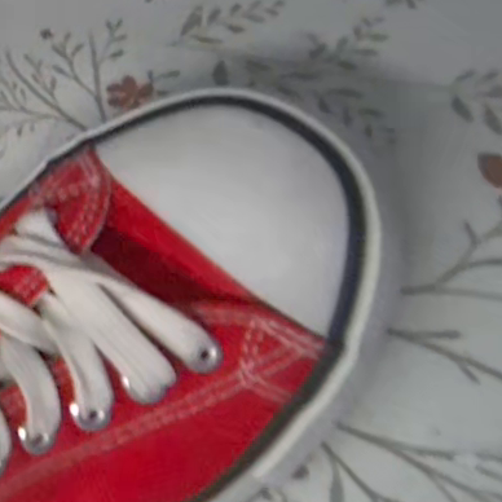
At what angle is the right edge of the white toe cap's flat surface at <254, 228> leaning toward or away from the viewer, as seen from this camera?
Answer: 6° away from the viewer
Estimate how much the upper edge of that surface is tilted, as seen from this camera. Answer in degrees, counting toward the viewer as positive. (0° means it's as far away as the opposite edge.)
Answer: -15
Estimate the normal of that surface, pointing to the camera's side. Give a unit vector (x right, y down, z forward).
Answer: x=0.10, y=-0.24, z=-0.97
